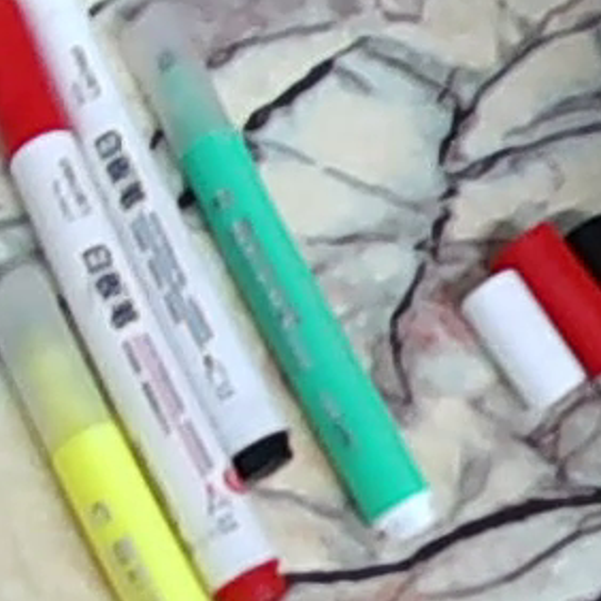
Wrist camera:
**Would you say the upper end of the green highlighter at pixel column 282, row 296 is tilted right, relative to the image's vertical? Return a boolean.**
False

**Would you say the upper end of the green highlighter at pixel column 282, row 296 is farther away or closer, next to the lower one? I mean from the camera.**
Farther away.

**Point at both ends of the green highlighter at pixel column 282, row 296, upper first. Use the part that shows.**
column 160, row 51 and column 416, row 538

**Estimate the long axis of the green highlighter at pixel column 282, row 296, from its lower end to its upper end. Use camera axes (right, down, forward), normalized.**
[-0.46, -0.84, 0.27]

